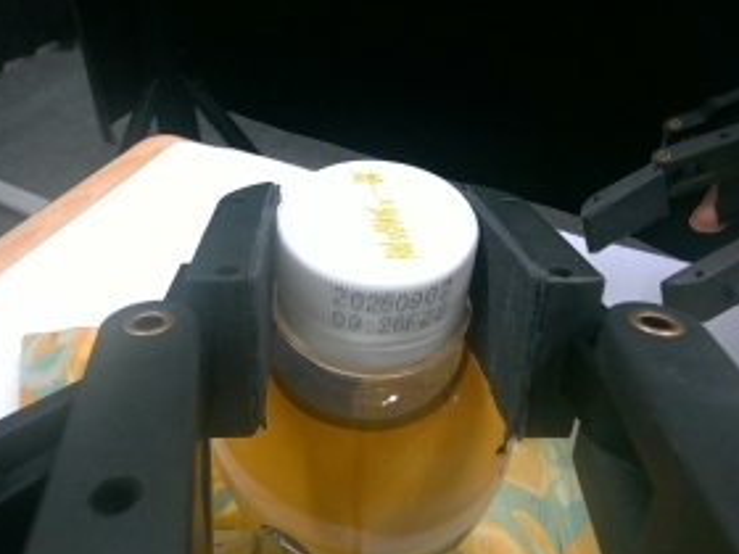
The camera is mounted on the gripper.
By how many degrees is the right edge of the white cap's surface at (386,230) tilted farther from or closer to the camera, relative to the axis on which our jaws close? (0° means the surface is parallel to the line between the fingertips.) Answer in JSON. {"direction": "none", "degrees": 0}
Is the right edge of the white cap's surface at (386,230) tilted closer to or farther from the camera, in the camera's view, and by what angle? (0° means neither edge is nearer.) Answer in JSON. {"direction": "farther", "degrees": 7}
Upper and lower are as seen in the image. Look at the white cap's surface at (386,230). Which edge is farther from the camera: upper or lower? upper
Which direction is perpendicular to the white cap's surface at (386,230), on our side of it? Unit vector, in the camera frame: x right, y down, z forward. (0.05, -0.73, -0.69)
